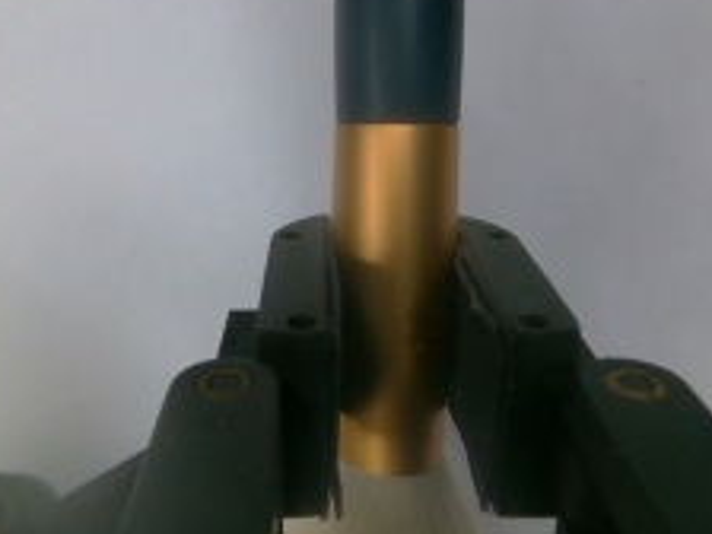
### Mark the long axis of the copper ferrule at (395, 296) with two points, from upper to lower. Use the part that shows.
(394, 125) and (396, 475)

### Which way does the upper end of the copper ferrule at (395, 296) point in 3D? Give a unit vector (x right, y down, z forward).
(-0.02, -0.96, -0.29)

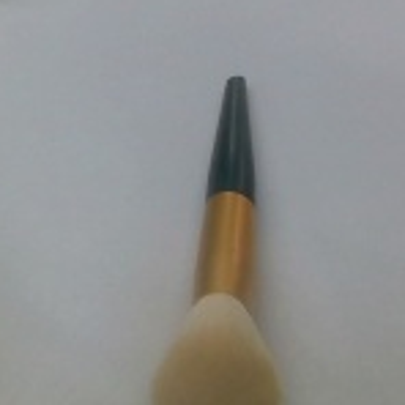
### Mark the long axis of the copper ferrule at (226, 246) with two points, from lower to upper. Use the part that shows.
(222, 303) and (231, 192)

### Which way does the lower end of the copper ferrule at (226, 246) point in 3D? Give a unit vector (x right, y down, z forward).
(-0.10, 0.66, -0.75)

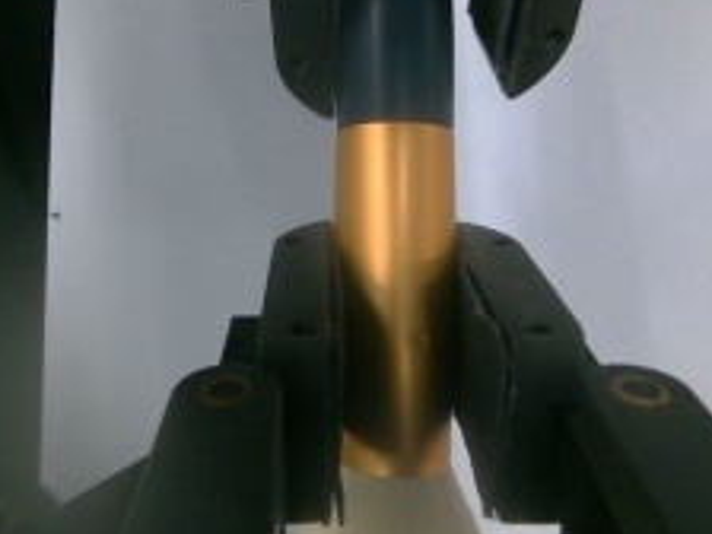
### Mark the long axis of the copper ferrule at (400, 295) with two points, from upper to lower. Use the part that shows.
(402, 122) and (399, 476)

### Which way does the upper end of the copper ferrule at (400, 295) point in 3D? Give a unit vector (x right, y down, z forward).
(0.00, -0.99, -0.14)

